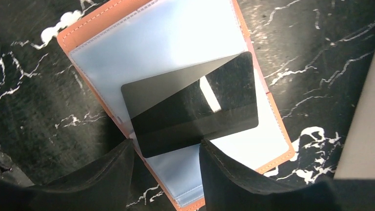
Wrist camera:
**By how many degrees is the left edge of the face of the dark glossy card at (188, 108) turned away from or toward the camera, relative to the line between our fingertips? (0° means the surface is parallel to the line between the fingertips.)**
Toward the camera by 6°.

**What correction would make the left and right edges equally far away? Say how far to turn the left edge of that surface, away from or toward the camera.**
Turn it away from the camera by 13°.

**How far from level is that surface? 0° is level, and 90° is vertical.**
1°.

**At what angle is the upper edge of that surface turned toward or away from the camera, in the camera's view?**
Toward the camera by 15°.

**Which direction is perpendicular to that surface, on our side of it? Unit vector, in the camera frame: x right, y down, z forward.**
x=0.21, y=0.24, z=-0.95

